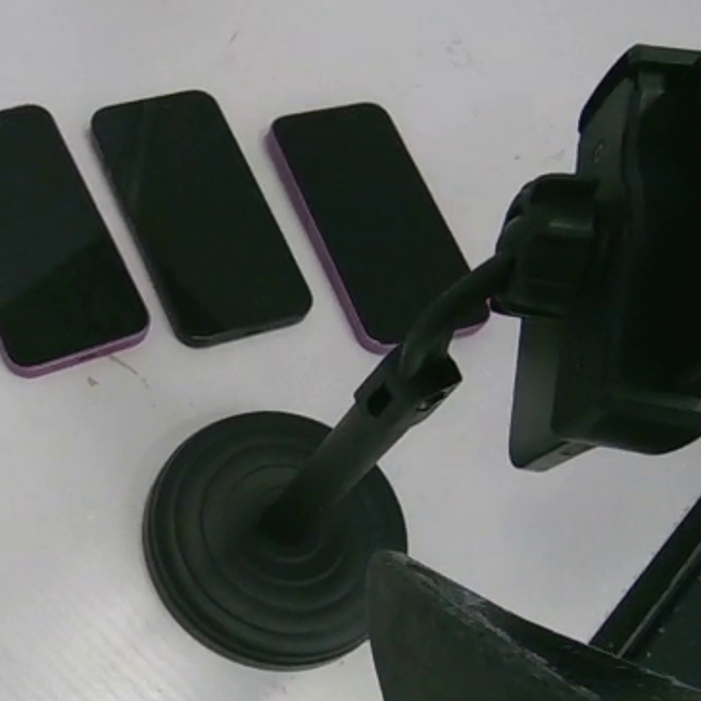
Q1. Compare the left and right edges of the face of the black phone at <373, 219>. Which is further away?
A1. right

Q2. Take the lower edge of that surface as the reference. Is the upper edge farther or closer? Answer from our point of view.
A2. farther

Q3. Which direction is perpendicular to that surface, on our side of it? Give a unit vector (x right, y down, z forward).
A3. x=0.31, y=-0.50, z=-0.81

